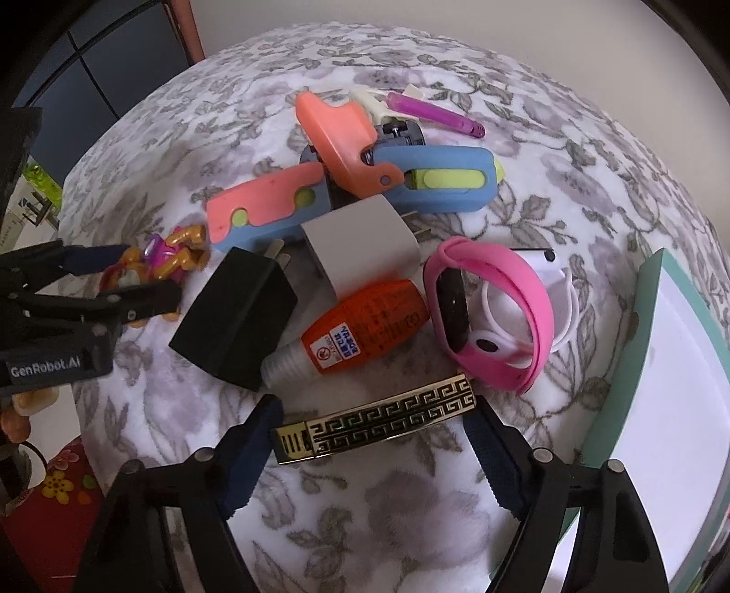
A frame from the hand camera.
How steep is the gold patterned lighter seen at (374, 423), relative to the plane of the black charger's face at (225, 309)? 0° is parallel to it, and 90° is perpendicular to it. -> 3°.
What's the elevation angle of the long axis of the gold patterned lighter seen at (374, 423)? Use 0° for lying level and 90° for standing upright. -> 1°.
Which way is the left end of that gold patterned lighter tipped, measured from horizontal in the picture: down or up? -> Down.
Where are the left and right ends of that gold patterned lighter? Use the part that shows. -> (273, 448) and (471, 389)
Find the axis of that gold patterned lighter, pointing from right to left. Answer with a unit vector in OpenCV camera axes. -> x=-0.96, y=0.27, z=-0.10
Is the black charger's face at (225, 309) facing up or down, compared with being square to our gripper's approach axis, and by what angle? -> 38° up.
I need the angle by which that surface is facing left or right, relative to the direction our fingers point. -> 2° right.
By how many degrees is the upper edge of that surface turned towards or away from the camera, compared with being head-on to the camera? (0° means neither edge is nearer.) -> 28° away.
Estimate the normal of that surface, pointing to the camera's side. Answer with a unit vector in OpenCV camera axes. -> x=0.02, y=-0.47, z=-0.88
